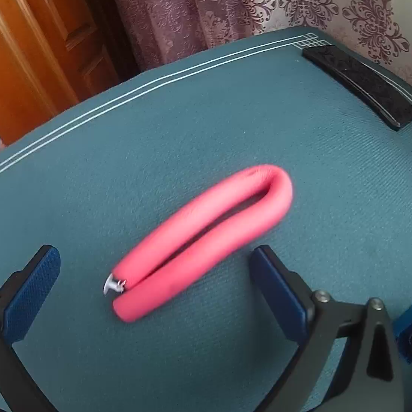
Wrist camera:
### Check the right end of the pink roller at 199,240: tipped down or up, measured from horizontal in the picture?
up

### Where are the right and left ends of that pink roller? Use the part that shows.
283,169 and 108,301

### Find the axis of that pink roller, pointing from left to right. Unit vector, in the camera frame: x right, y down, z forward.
[0.78, -0.59, 0.22]

